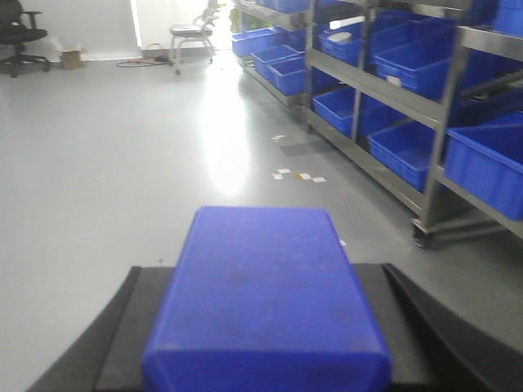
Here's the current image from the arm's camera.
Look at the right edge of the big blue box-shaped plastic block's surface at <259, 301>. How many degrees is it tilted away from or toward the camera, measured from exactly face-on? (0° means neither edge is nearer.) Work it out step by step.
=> Normal (right, down, forward): x=-0.01, y=-0.88, z=-0.47
Result: 1° toward
